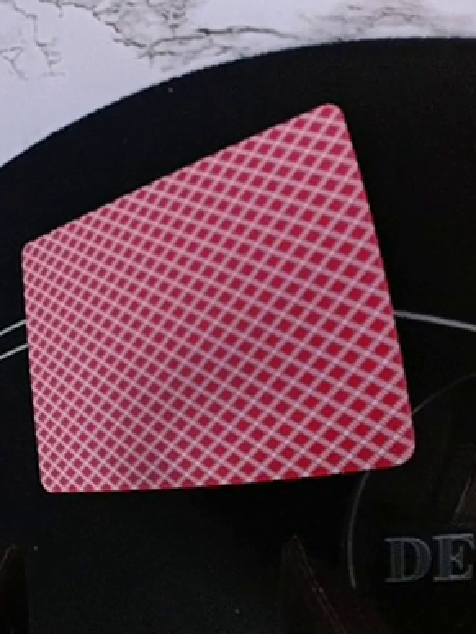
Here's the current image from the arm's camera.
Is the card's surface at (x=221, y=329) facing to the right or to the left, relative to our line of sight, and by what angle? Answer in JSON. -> {"direction": "left", "degrees": 31}
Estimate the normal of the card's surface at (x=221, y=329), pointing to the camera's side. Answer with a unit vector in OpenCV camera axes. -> [-0.50, -0.11, -0.86]
